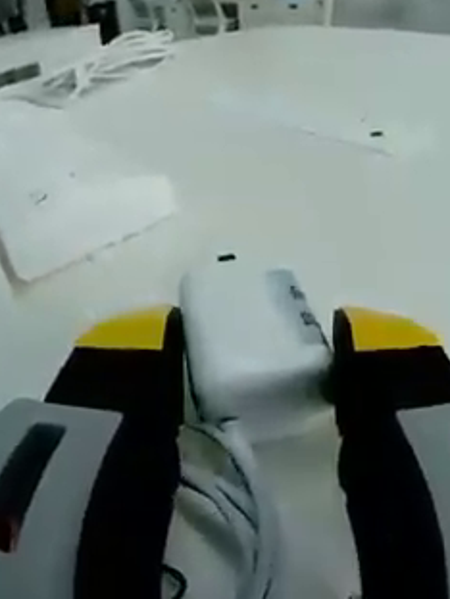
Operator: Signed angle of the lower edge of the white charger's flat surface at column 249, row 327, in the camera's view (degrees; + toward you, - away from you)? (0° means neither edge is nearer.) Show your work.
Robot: Normal (right, down, forward): [-0.05, -0.73, -0.68]
Result: 43
